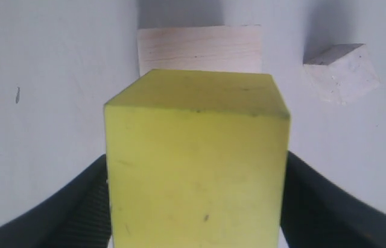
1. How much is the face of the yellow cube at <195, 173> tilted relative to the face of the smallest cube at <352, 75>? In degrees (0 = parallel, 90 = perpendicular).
19 degrees
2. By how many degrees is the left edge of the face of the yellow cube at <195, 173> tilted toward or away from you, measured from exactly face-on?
away by 7 degrees
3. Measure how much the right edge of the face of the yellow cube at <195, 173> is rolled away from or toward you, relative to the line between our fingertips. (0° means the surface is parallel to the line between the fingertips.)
toward by 7 degrees
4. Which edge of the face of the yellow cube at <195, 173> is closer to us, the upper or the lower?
upper
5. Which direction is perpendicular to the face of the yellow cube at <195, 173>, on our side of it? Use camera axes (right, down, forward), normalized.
x=-0.11, y=0.38, z=-0.92
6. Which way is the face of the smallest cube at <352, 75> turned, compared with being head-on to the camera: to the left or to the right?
right
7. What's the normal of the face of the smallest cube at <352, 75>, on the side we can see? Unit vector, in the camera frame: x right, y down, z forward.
x=0.17, y=0.23, z=-0.96
